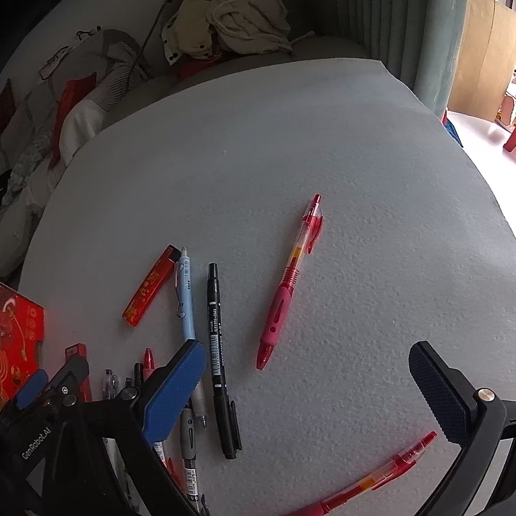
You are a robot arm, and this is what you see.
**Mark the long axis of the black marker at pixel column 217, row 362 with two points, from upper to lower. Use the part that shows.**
column 212, row 263 and column 233, row 459

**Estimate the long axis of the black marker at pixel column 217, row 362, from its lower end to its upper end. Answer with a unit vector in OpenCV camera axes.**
x=-0.09, y=-0.85, z=0.51

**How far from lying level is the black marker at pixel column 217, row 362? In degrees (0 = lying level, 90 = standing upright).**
0°

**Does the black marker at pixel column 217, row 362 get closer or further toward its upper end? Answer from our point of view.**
further

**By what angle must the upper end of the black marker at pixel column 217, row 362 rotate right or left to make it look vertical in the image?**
turn it 6° right

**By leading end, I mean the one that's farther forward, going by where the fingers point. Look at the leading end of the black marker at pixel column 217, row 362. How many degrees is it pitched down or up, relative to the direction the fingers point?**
49° up

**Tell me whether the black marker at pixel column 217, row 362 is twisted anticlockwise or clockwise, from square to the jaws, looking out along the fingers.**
anticlockwise

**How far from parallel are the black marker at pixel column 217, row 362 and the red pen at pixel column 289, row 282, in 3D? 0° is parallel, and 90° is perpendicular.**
28°

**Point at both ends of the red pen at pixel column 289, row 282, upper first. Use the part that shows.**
column 321, row 195 and column 257, row 368

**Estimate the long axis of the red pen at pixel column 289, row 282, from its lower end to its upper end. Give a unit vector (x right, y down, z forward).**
x=0.38, y=-0.84, z=0.39

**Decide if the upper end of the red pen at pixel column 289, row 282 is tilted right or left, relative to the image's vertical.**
right

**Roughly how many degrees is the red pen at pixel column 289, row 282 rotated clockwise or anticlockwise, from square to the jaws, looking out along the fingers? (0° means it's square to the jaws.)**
22° clockwise

